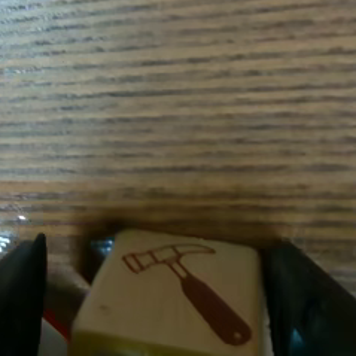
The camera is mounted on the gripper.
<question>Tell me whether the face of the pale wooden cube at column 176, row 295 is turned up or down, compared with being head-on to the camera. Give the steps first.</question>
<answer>Normal (right, down, forward): (0.05, -0.88, -0.48)
Result: Up.</answer>
